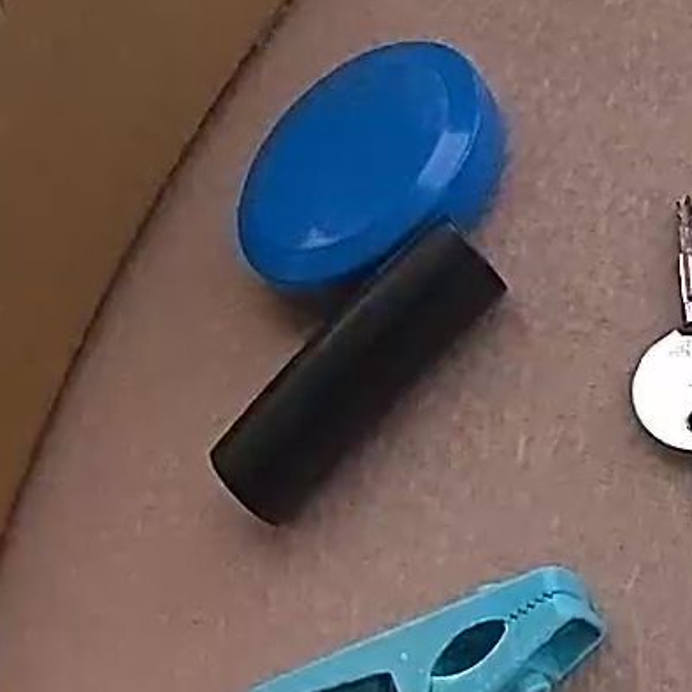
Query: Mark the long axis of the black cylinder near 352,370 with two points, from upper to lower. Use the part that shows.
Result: 470,244 and 242,504
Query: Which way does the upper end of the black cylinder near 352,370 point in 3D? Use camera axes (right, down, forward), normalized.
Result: [0.68, -0.72, -0.12]
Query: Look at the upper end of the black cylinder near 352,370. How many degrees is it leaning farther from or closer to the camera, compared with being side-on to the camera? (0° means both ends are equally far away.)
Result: 8° closer to the camera
